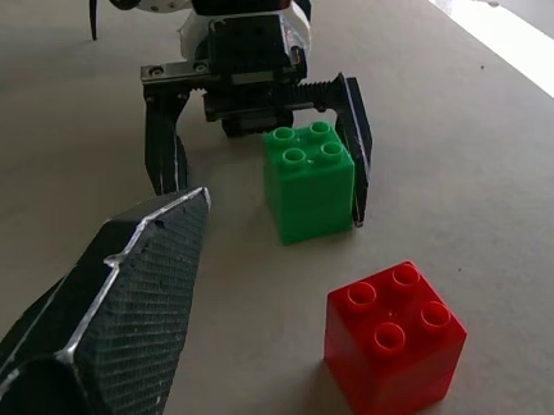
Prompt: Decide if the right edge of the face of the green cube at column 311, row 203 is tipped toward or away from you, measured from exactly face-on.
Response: away

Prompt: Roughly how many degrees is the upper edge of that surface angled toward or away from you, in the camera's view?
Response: toward by 42°

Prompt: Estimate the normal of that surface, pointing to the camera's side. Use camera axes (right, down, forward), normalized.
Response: [0.24, 0.64, -0.73]

